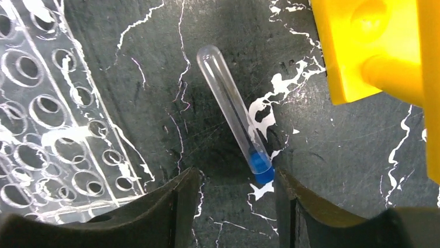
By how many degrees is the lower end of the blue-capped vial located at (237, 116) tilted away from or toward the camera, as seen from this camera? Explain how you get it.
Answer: Ends: lower (269, 182); upper (202, 47)
Axis, upper to lower (right, down, forward): x=0.45, y=0.85, z=0.28
Result: Away by 18°.
